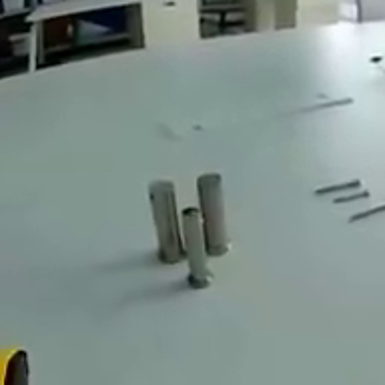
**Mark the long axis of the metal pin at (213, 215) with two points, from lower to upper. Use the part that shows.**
(218, 255) and (208, 174)

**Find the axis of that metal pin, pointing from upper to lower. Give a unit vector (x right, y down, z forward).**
x=0.12, y=0.87, z=0.48

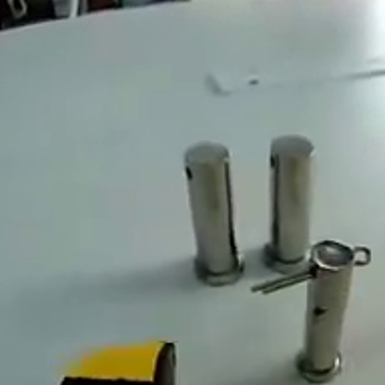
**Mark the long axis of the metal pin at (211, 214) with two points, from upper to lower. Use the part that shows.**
(203, 143) and (221, 285)

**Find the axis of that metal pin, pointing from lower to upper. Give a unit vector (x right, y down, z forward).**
x=-0.12, y=-0.84, z=-0.53

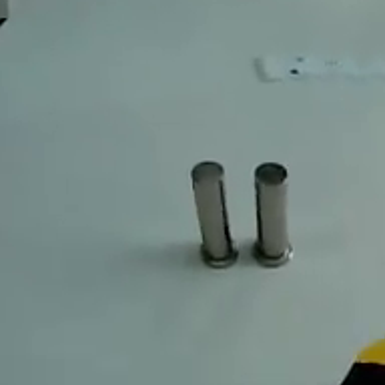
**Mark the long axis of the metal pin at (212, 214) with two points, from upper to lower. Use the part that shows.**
(207, 161) and (220, 267)

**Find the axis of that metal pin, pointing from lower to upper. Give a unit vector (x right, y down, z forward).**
x=-0.10, y=-0.77, z=-0.63

